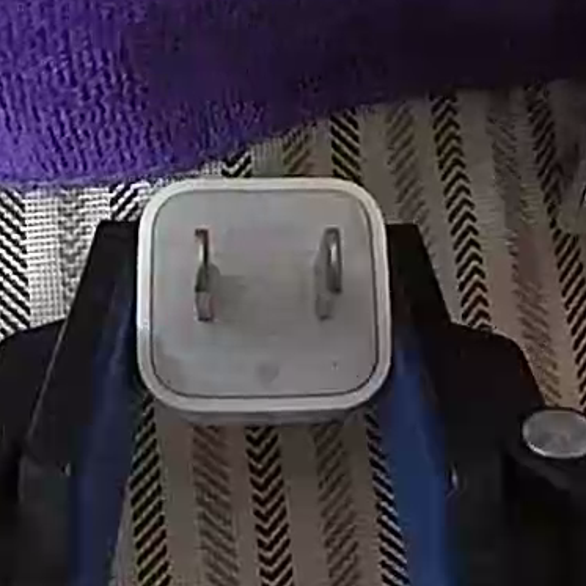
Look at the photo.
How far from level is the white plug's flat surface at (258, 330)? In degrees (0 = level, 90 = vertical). 4 degrees
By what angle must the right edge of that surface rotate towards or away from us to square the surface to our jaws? Turn it 2 degrees towards us
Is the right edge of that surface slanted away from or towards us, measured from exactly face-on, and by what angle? 3 degrees away
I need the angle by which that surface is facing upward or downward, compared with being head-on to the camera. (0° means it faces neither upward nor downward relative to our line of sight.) 3 degrees up
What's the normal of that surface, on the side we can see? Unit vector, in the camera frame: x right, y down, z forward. [0.10, -0.10, -0.99]
